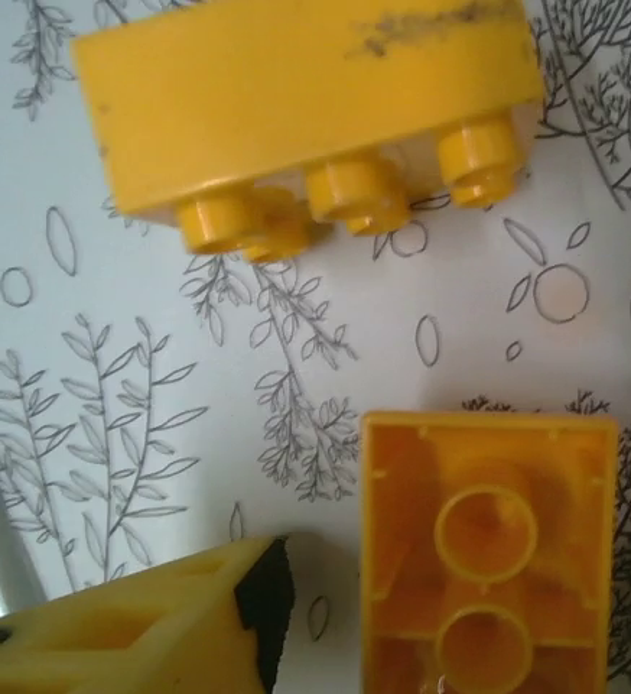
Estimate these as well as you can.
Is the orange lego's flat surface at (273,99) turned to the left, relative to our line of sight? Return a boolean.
true
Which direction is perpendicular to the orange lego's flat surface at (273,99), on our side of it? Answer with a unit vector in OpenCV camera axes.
(-0.29, 0.10, -0.95)
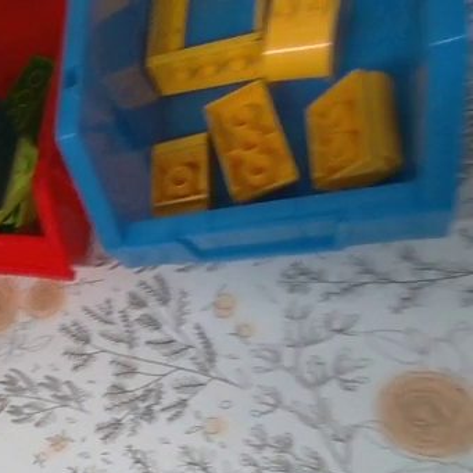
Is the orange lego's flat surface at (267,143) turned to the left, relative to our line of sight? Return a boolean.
true
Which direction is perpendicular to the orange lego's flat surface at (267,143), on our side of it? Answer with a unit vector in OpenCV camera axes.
(-0.27, -0.28, -0.92)
